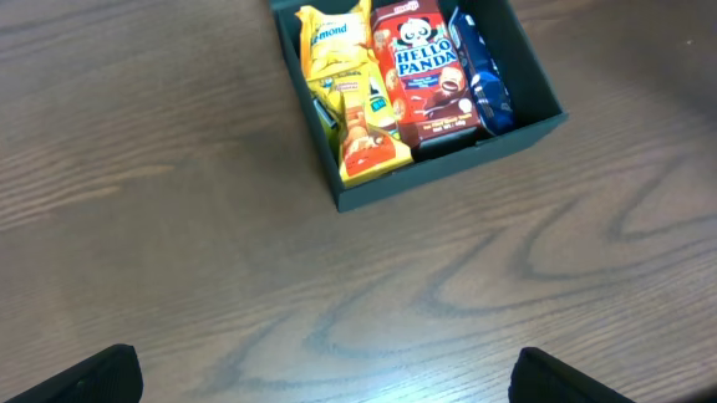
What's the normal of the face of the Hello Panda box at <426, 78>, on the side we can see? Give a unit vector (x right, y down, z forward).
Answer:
[-0.01, -0.20, -0.98]
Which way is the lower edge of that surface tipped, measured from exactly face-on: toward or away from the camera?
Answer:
toward the camera
